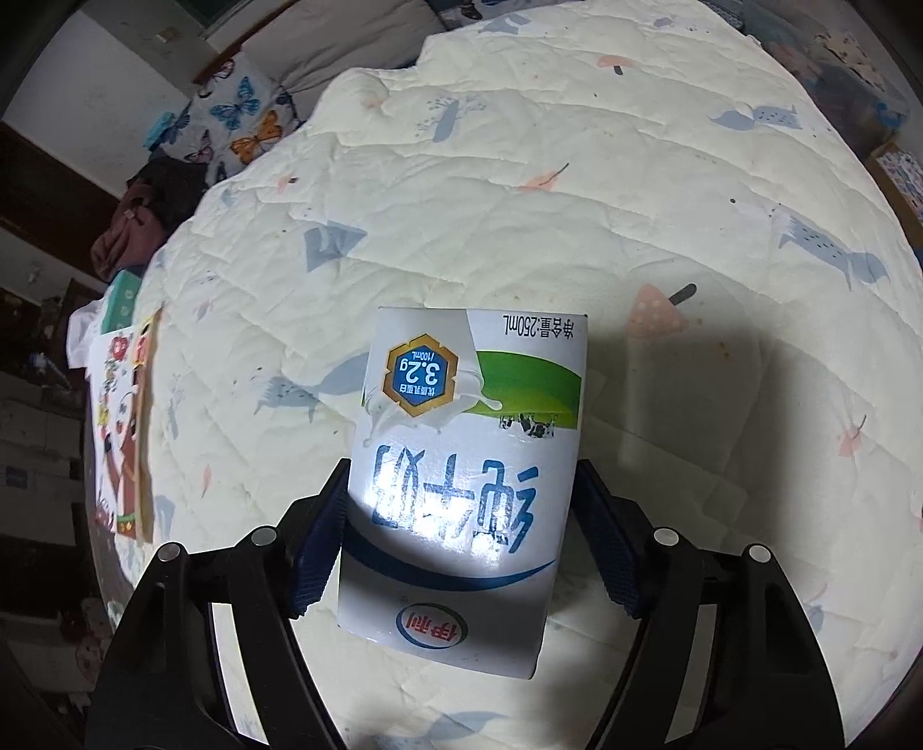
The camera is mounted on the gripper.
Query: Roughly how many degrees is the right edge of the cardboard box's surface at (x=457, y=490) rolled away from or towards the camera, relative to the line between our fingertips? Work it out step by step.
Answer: Normal (right, down, forward): (-0.26, -0.27, -0.93)
Line between the fingertips: (1.00, 0.00, -0.01)
Result: 15 degrees towards.
